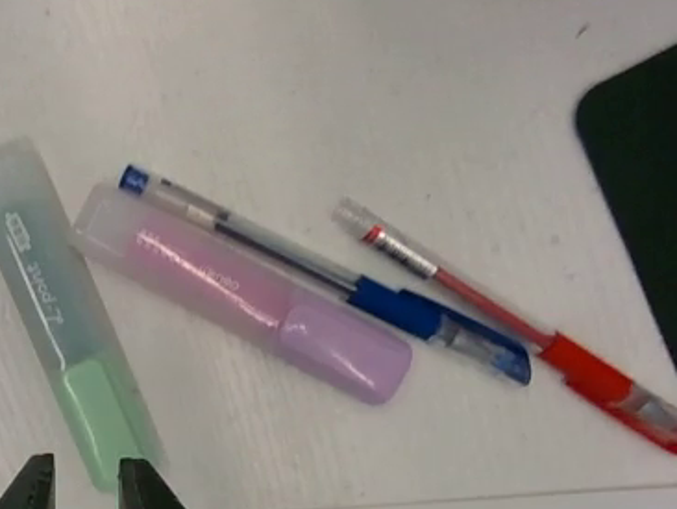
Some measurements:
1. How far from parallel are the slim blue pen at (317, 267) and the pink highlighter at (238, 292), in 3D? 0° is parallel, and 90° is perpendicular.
3 degrees
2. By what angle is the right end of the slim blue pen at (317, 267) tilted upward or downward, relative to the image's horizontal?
Down by 25 degrees
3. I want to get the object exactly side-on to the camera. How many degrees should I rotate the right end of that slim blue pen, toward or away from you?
Turn it toward me by 13 degrees
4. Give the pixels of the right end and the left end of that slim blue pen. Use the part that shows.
(535, 371) and (122, 175)
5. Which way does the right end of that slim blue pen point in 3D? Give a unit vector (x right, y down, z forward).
(0.87, 0.44, 0.23)
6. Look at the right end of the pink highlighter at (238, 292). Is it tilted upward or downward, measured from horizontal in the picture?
Down
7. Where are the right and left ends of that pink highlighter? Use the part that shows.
(402, 380) and (82, 210)
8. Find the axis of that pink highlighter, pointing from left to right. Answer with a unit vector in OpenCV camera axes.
(0.85, 0.48, 0.20)
